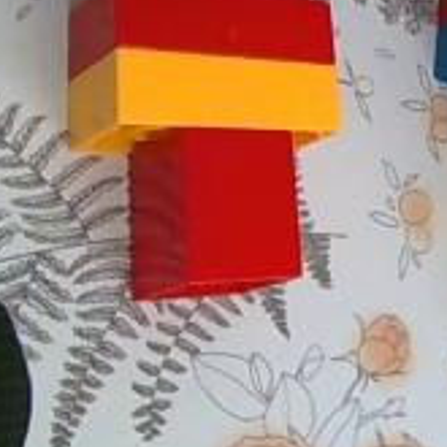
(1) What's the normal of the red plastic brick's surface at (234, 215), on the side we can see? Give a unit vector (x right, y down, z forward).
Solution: x=0.44, y=-0.14, z=-0.89
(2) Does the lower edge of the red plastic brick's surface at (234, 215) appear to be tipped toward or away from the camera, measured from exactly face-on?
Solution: toward
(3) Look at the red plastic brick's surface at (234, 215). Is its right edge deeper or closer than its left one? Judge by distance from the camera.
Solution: deeper
